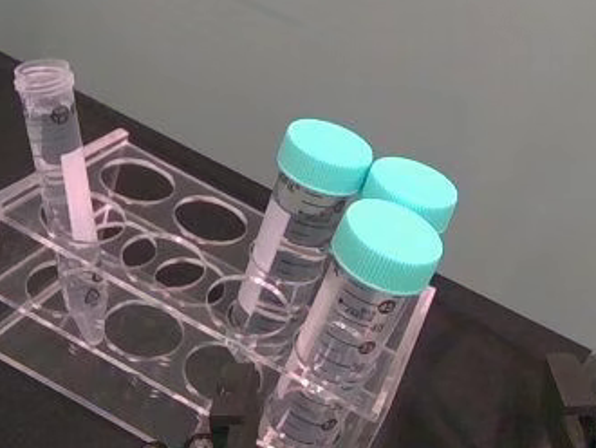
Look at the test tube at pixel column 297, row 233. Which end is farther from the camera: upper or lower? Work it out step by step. Ends: lower column 255, row 348; upper column 337, row 124
Axis, upper to lower (right, down, forward): (-0.29, 0.80, 0.53)
Result: The lower end.
